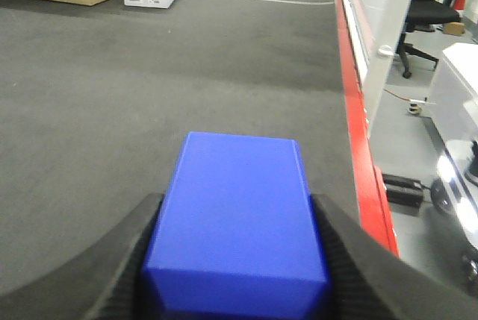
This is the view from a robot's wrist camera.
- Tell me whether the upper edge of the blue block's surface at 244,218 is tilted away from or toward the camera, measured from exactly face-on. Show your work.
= Normal (right, down, forward): (0.09, -0.86, -0.49)
Result: Away from the camera
